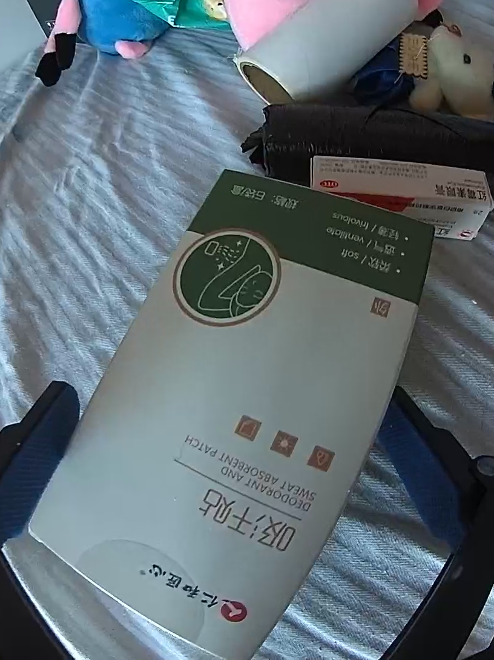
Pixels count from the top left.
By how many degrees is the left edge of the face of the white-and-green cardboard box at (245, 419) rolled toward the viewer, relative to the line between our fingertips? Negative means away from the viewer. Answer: -11
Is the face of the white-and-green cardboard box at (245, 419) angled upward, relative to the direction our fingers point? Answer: Yes
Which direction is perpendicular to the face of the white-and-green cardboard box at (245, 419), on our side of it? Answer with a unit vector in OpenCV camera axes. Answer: (-0.13, -0.33, -0.94)
